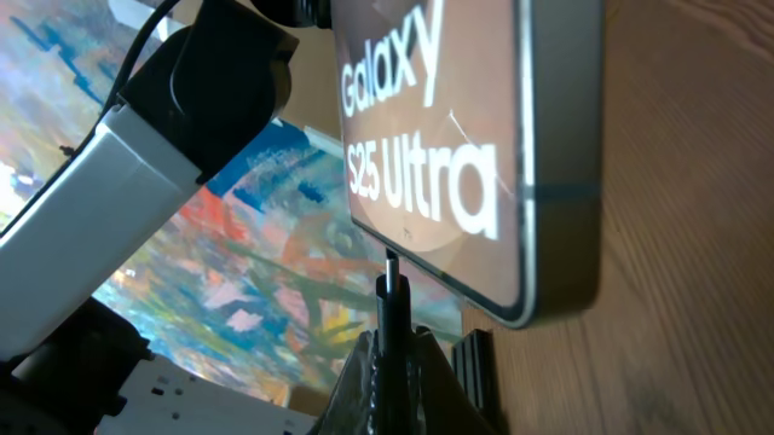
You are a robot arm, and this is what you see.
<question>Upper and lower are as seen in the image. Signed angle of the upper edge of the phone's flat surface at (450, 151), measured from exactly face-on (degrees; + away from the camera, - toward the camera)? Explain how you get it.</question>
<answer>Normal (right, down, forward): [-0.95, 0.11, -0.30]
Result: -5</answer>
